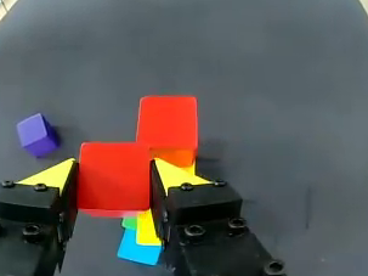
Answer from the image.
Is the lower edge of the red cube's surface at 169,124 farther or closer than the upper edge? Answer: closer
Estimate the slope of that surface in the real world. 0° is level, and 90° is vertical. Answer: 0°
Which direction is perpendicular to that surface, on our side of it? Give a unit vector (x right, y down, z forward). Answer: [0.02, -0.42, -0.91]
